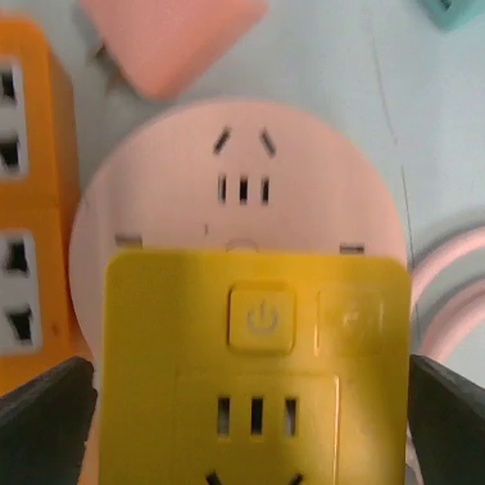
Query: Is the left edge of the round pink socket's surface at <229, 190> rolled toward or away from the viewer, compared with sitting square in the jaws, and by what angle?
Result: toward the viewer by 6 degrees
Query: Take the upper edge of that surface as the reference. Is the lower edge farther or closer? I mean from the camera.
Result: closer
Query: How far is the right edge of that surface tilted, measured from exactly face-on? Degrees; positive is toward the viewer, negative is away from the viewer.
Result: -3
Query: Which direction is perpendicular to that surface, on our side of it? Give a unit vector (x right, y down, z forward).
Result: x=0.08, y=-0.15, z=-0.99
